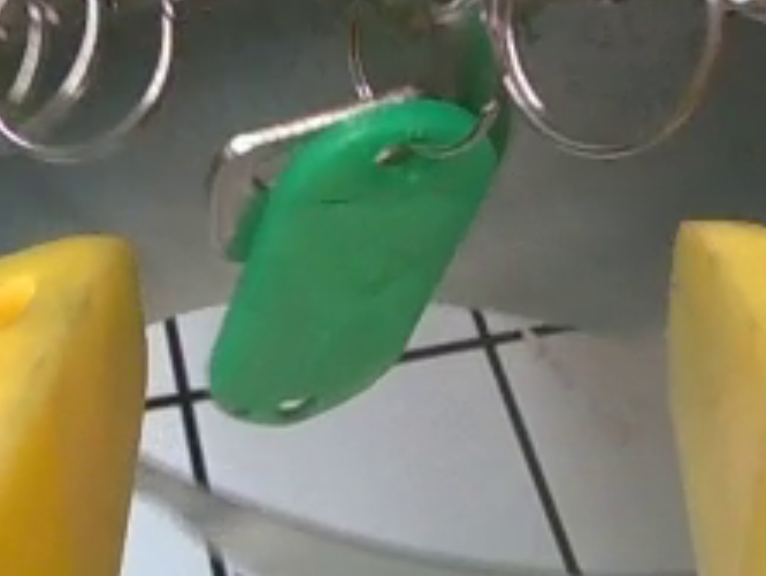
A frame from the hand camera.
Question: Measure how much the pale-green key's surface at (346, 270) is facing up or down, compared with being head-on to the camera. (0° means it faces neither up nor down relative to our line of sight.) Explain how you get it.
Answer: Normal (right, down, forward): x=0.16, y=0.83, z=-0.53
Result: 57 deg down

